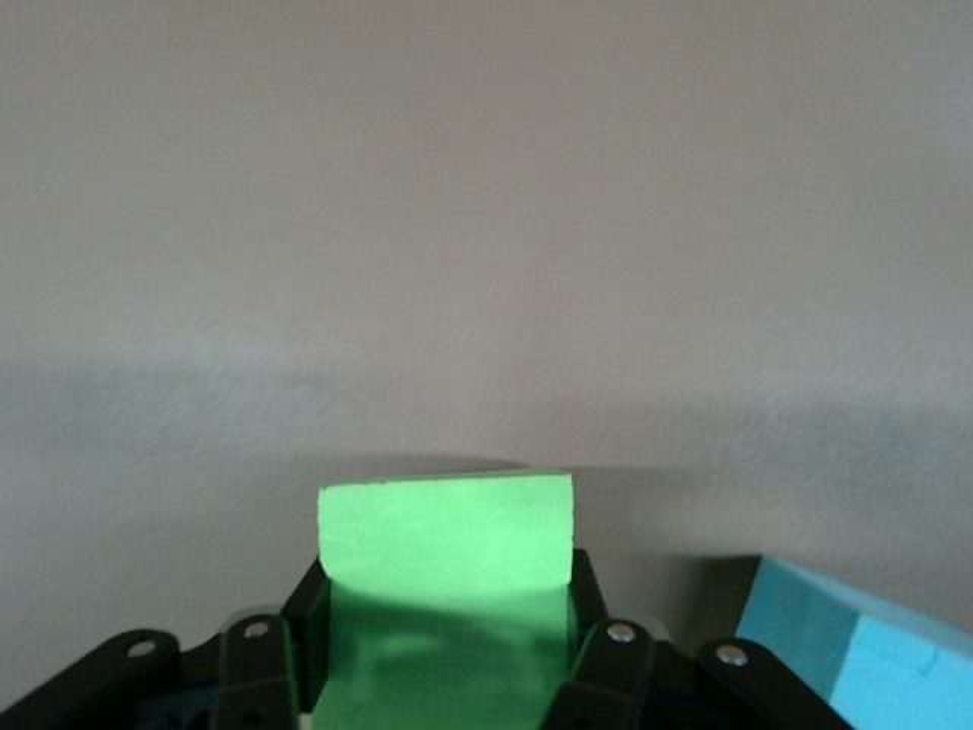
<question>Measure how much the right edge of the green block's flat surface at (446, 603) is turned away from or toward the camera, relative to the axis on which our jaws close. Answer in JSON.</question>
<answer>{"direction": "toward", "degrees": 2}</answer>
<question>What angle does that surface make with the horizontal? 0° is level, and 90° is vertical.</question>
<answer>3 degrees</answer>
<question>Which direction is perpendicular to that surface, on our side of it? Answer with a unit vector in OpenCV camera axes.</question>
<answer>[-0.05, -0.04, -1.00]</answer>
